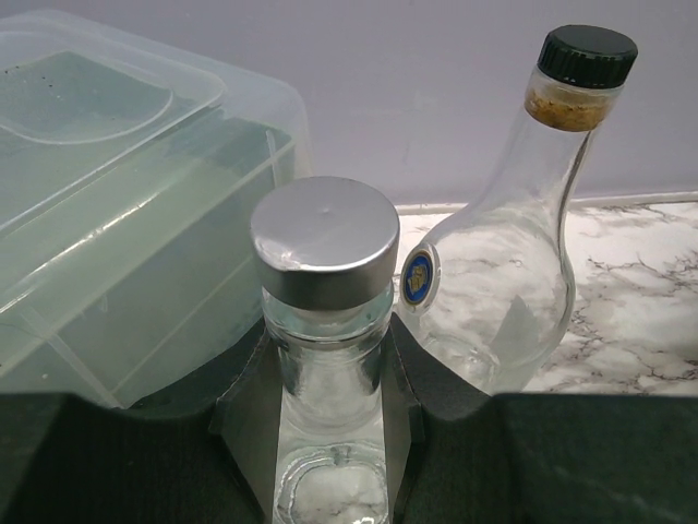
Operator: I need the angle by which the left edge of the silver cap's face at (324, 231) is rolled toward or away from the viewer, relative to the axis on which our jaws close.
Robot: 2° toward
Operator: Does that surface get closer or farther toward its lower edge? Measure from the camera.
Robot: closer
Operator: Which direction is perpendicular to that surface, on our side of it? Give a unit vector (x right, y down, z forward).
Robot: [0.02, -0.69, -0.72]
